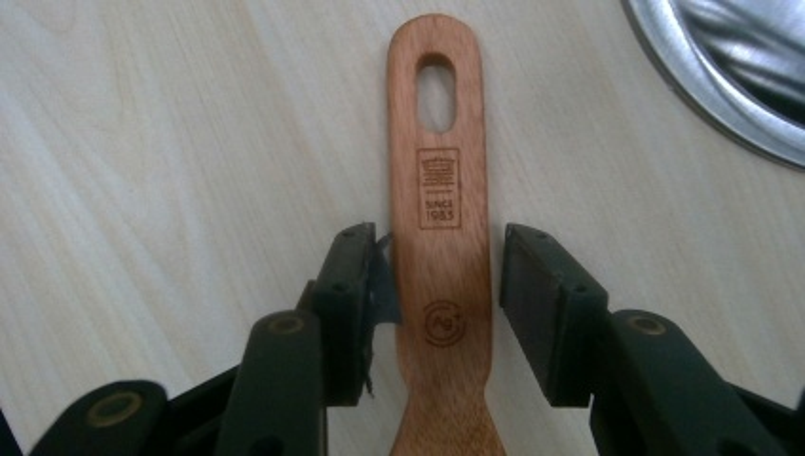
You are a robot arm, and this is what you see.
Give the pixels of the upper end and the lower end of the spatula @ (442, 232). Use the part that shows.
(429, 15) and (455, 453)
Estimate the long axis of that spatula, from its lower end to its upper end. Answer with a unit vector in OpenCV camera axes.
(-0.06, -1.00, 0.03)
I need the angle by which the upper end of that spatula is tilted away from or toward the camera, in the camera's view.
Away by 1 deg
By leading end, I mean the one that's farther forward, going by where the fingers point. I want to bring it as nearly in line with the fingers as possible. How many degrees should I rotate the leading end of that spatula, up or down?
Turn it down by 71 deg
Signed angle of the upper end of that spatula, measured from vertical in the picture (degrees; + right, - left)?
-3
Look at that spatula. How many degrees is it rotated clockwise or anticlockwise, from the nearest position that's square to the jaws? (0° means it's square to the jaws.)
Anticlockwise by 4 deg
